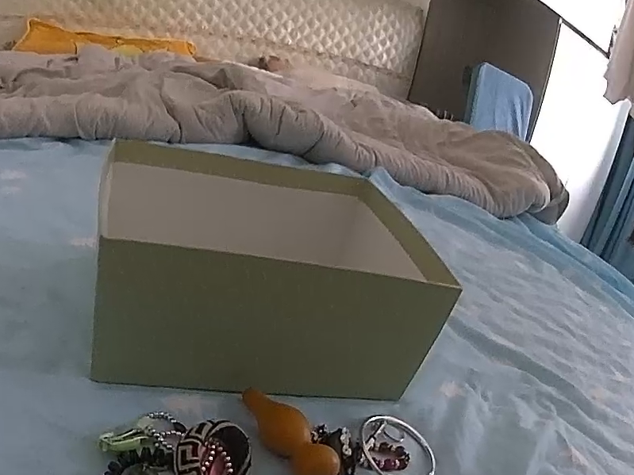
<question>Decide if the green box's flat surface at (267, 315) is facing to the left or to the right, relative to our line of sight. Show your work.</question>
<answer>Normal (right, down, forward): x=0.29, y=0.47, z=-0.83
Result: Right</answer>
